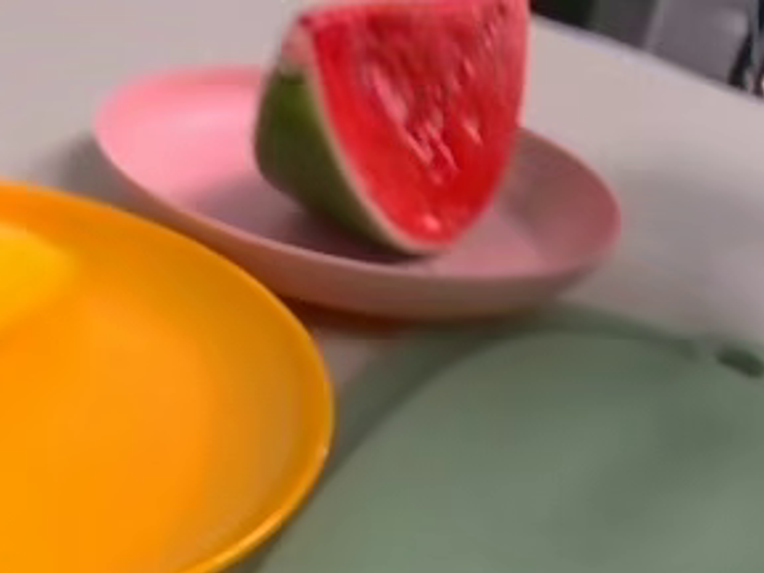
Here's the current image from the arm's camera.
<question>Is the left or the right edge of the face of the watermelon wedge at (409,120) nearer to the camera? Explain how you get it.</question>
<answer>Normal (right, down, forward): [0.81, 0.08, -0.58]
Result: left</answer>
